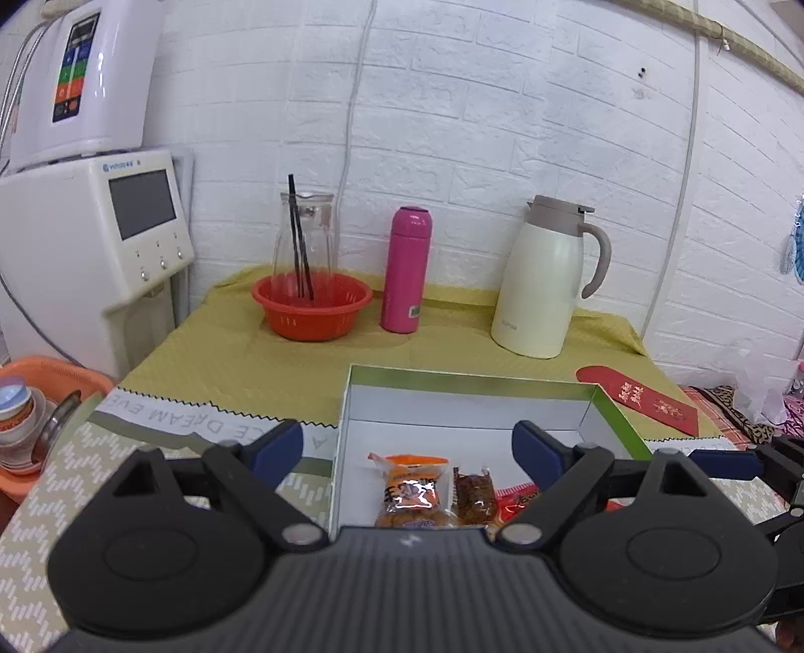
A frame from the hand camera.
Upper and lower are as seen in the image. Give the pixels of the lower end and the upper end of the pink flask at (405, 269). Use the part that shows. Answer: (396, 332) and (415, 206)
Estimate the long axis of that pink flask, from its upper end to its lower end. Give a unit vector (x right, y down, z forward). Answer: x=-0.13, y=0.92, z=0.37
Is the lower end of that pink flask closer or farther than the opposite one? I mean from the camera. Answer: farther
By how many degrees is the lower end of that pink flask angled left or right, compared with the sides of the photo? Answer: left by 8 degrees
